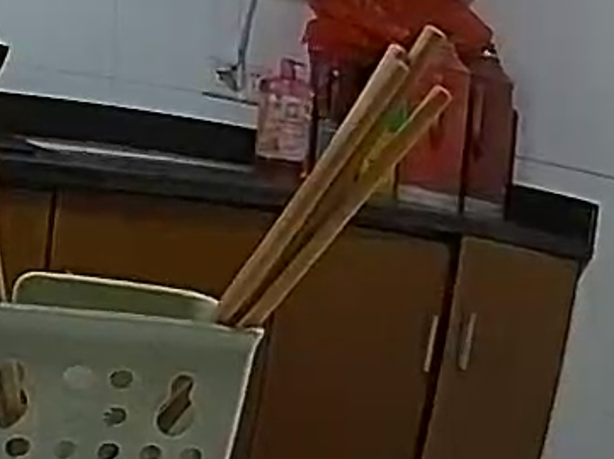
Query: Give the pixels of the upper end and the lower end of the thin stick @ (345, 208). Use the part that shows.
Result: (442, 85) and (243, 329)
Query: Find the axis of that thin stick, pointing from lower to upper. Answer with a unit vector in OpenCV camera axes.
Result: [0.65, -0.75, -0.13]
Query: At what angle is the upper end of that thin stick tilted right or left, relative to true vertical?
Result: Right by 30°.
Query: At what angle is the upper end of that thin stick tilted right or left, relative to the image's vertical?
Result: Right by 39°.
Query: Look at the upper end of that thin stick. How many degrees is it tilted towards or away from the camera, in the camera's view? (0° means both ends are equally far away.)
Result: Towards by 5°.
